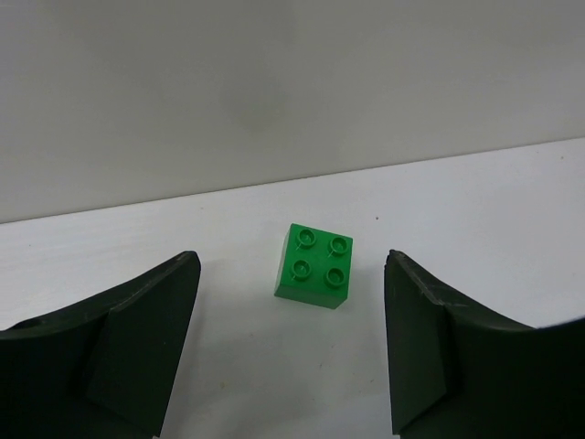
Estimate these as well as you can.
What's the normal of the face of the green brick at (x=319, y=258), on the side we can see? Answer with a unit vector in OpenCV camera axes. [0.20, -0.46, -0.86]
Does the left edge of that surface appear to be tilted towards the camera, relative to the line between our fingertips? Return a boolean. True
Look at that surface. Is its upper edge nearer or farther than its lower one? Farther
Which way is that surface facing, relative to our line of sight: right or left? Right
